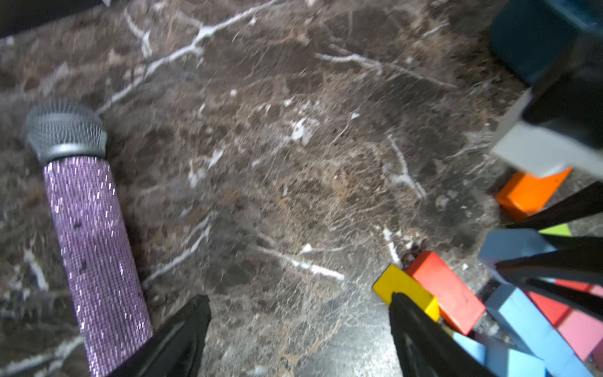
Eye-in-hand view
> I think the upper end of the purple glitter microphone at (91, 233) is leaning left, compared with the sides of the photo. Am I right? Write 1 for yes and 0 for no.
1
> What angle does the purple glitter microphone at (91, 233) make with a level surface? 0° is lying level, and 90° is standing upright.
2 deg
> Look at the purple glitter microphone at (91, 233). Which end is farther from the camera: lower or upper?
upper
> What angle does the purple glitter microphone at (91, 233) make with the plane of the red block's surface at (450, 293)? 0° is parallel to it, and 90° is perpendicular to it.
2 deg
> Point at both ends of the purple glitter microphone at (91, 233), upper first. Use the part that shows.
(59, 99) and (122, 365)
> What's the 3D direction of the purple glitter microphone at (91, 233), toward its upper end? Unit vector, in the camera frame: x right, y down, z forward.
(-0.41, -0.90, 0.14)
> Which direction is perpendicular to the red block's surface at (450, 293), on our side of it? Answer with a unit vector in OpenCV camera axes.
(0.07, -0.22, -0.97)
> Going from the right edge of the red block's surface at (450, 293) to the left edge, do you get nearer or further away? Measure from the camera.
nearer
